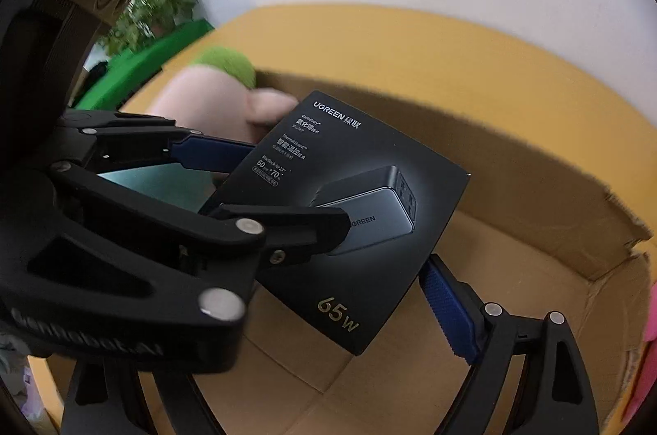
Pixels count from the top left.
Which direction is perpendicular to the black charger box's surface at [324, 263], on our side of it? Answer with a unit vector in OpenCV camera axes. [-0.09, -0.28, -0.96]
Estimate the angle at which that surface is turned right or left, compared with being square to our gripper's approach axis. Left by 7 deg.
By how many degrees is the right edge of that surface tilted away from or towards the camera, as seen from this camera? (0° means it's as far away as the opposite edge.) Towards the camera by 6 deg.
